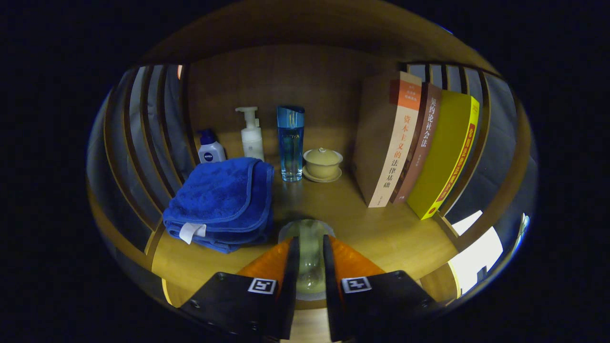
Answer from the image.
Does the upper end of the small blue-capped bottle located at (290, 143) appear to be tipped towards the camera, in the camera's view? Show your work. Ends: upper (289, 106); lower (291, 181)
Axis, lower to upper (right, down, forward): [0.02, -0.80, -0.60]
Result: Yes.
